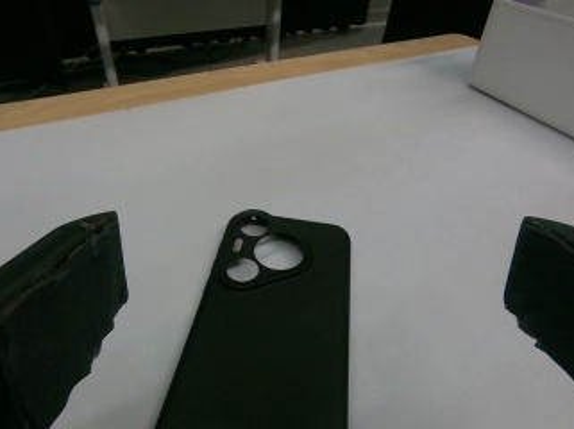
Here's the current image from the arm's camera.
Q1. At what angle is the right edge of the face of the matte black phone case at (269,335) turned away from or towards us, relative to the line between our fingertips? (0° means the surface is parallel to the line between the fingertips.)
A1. Away by 4°.

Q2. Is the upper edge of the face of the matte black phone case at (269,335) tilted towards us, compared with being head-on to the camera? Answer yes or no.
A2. No.

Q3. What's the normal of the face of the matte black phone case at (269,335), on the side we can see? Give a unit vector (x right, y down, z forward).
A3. (0.09, -0.74, -0.66)

